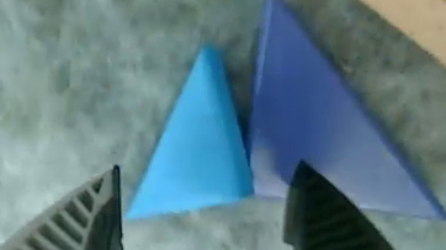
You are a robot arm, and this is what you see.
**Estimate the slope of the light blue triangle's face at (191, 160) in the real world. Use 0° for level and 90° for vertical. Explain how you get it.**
Normal (right, down, forward): x=-0.27, y=0.19, z=-0.95
Up: x=-0.03, y=0.35, z=-0.93
Result: 17 degrees

